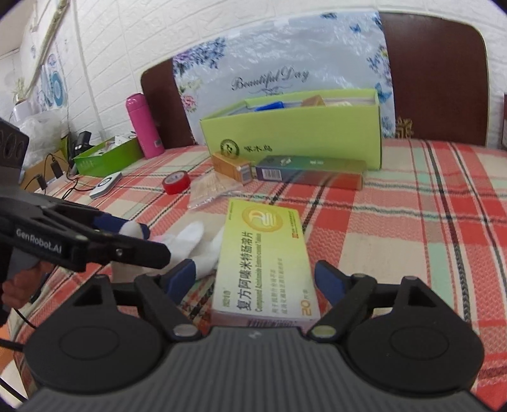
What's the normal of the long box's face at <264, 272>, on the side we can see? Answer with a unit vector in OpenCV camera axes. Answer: (0.09, -0.80, -0.59)
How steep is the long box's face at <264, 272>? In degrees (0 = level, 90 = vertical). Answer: 18°.
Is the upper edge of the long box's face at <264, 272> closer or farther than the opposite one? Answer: Farther.
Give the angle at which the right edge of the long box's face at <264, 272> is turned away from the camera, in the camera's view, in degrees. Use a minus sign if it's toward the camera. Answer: 9
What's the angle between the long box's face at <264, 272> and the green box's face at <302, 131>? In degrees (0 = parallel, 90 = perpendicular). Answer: 84°.
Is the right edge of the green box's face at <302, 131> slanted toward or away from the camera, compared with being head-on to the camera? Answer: Toward.
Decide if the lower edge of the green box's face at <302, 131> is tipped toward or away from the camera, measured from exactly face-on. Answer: Away.
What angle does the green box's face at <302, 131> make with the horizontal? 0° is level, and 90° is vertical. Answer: 90°.
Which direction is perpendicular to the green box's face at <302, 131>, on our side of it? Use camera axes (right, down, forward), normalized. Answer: (-0.45, 0.58, -0.68)
